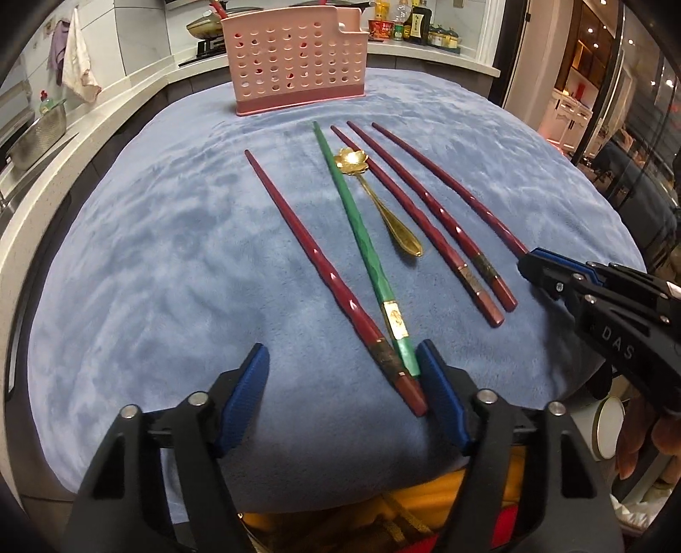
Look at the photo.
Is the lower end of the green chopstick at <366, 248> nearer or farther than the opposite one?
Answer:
nearer
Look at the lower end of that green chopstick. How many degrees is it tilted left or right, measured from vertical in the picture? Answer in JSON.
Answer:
{"direction": "right", "degrees": 22}
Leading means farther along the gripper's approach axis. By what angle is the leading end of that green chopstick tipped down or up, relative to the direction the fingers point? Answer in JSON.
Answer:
{"direction": "up", "degrees": 42}
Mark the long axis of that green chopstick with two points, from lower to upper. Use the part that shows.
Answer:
<414, 377> and <313, 122>
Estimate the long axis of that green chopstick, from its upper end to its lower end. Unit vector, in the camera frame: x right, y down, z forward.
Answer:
[0.24, 0.82, -0.52]
